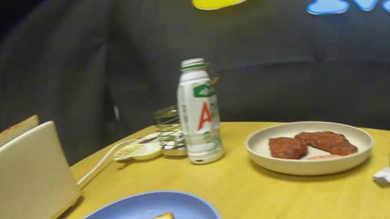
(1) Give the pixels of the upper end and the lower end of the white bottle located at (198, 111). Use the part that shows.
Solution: (193, 58) and (207, 163)
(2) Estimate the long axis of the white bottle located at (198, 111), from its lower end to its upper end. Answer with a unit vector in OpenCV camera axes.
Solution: [-0.16, -0.99, -0.05]
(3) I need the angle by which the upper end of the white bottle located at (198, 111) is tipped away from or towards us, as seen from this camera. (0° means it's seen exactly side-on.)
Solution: Towards by 4 degrees
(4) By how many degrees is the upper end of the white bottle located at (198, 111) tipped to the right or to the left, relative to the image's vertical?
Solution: Left by 8 degrees
